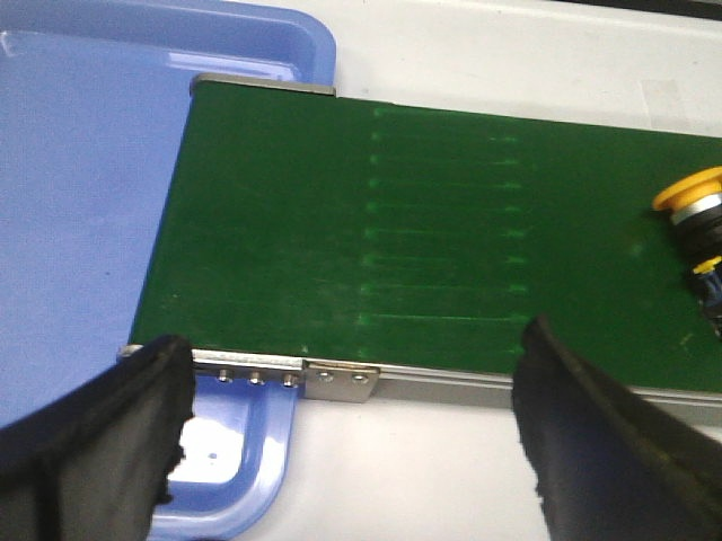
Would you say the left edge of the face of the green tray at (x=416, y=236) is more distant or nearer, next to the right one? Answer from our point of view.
Nearer

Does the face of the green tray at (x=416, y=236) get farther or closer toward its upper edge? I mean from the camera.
Farther

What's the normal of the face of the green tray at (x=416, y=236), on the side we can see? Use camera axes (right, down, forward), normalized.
x=0.09, y=-0.39, z=-0.92

